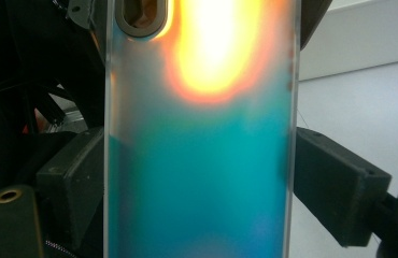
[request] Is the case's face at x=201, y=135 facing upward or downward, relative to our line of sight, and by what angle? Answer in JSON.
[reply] {"direction": "down", "degrees": 6}
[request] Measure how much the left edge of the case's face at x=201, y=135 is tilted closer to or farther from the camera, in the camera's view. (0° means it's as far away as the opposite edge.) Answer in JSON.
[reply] {"direction": "closer", "degrees": 6}
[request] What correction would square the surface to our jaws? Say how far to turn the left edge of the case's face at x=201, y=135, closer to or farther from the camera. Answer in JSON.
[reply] {"turn": "closer", "degrees": 1}
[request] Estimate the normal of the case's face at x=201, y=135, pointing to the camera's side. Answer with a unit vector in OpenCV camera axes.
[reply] x=0.09, y=0.07, z=-0.99
